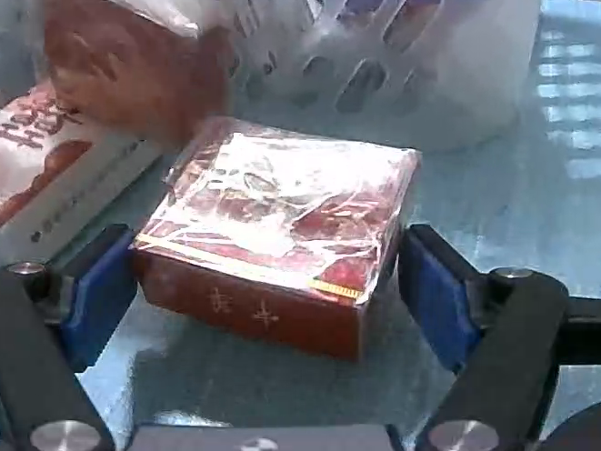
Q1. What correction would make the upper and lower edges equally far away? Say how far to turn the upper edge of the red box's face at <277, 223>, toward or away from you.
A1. Turn it toward me by 43 deg.

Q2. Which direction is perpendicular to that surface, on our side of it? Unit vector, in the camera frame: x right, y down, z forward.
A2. (-0.04, -0.67, -0.74)

